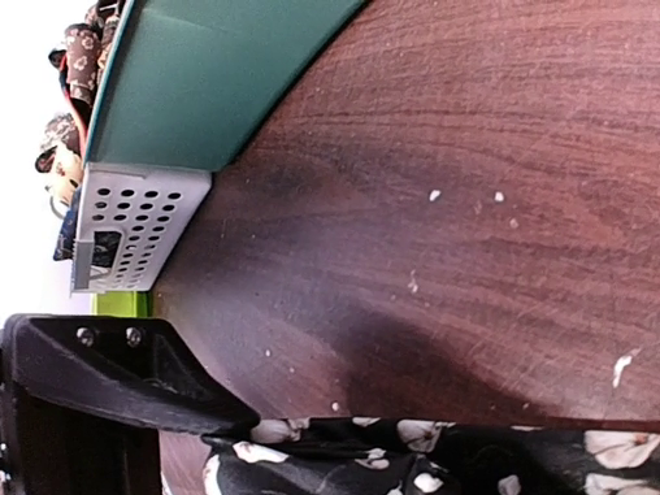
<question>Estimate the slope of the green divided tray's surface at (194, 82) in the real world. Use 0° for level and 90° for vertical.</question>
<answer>84 degrees</answer>
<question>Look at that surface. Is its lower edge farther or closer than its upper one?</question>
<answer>farther</answer>
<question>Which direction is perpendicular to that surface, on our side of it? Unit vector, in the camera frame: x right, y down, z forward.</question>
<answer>x=0.21, y=0.92, z=-0.33</answer>
